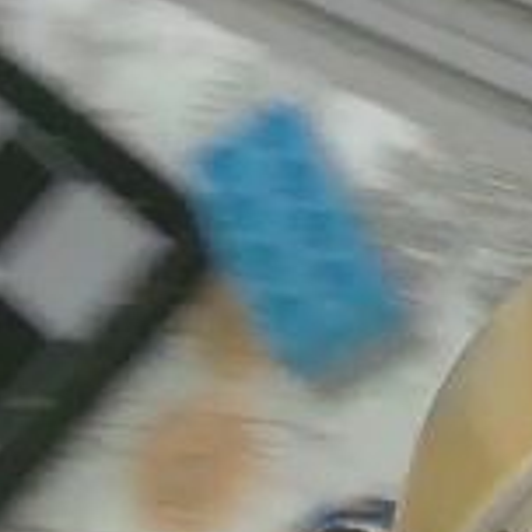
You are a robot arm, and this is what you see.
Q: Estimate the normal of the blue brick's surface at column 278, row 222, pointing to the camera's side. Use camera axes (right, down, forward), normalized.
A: (-0.38, -0.40, -0.83)
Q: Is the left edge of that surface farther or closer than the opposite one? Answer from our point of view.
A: Farther.
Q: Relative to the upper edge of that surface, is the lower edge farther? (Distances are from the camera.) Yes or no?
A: No.
